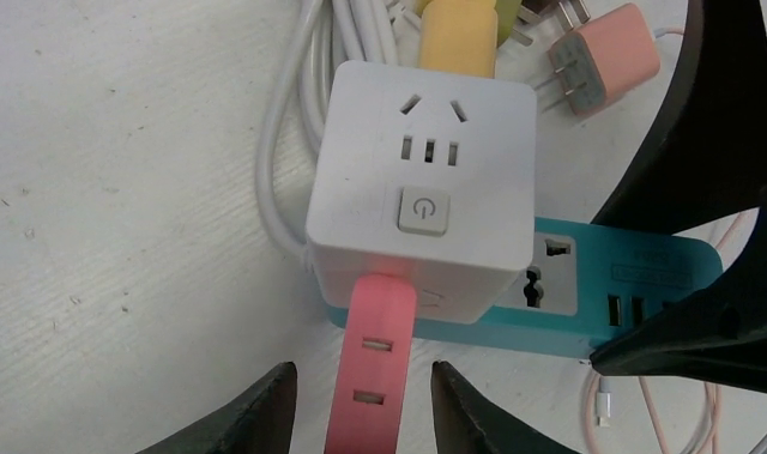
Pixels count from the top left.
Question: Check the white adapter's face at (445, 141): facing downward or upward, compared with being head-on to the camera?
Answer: Upward

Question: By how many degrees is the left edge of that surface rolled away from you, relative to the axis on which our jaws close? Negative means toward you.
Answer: -3

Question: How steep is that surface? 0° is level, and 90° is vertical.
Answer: 21 deg

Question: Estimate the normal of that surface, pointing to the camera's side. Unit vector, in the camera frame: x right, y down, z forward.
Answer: x=0.06, y=-0.38, z=-0.92

